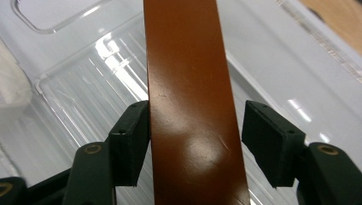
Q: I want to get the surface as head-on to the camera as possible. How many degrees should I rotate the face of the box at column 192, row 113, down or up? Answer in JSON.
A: {"turn": "down", "degrees": 14}
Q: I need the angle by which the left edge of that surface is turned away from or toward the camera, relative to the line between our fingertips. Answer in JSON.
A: {"direction": "toward", "degrees": 1}
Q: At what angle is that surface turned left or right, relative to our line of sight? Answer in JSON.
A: {"direction": "right", "degrees": 5}
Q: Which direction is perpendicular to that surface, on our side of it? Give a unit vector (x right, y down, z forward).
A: x=0.03, y=-0.29, z=-0.96
